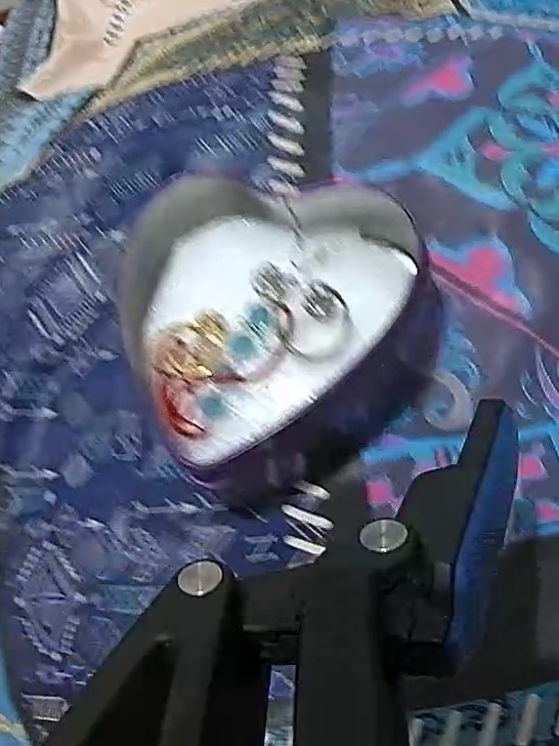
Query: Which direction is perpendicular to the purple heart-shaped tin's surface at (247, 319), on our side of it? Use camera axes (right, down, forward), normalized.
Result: [-0.32, -0.46, -0.83]
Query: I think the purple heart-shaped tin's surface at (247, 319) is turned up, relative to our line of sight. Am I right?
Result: yes
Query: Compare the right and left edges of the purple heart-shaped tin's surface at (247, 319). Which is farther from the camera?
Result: left
